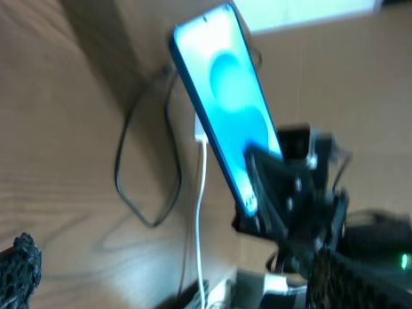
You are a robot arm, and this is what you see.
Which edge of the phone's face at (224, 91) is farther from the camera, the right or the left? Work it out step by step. Normal (right, down, forward): (0.69, 0.07, -0.72)
Result: right
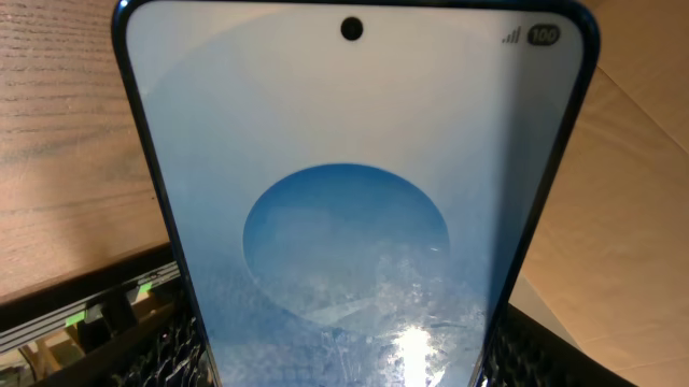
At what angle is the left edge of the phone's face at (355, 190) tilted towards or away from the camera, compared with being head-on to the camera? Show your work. Normal (right, down, forward): (-0.03, 0.42, -0.91)
Result: 0°
